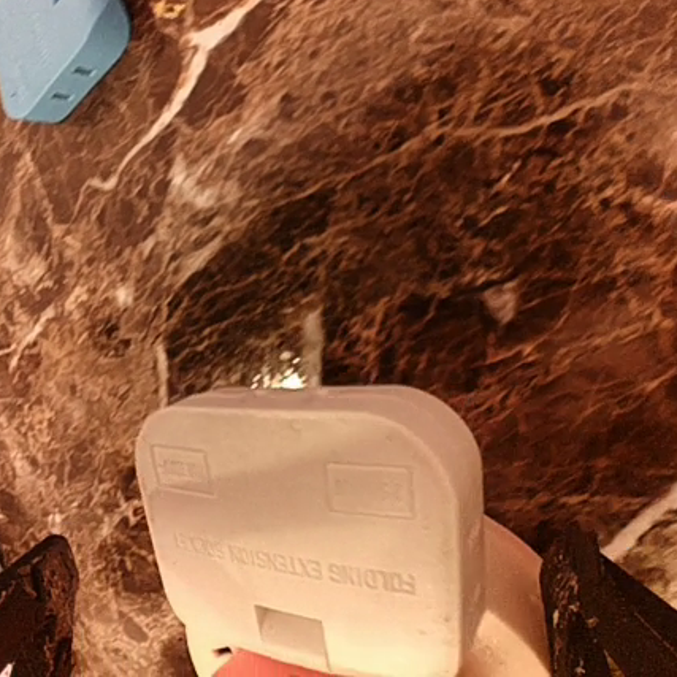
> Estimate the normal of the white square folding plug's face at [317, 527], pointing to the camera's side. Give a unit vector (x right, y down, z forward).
x=-0.41, y=0.17, z=-0.90
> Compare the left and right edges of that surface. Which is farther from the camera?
left
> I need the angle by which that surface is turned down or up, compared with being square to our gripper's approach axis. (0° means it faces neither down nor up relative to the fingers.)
19° up
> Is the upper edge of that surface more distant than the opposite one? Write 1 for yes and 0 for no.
0
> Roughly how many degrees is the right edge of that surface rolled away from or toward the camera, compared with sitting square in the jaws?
27° toward
